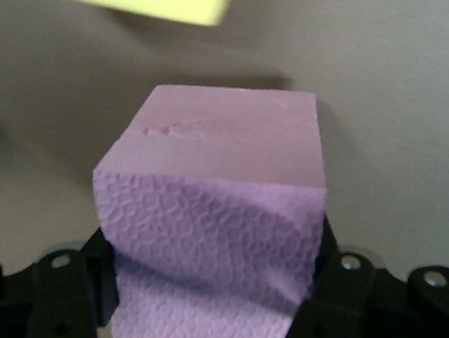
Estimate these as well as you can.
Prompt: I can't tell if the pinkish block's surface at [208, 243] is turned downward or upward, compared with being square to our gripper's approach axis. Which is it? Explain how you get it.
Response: Normal (right, down, forward): x=-0.13, y=0.52, z=-0.84
Fingers: x=0.05, y=-0.31, z=0.95
Result: Downward

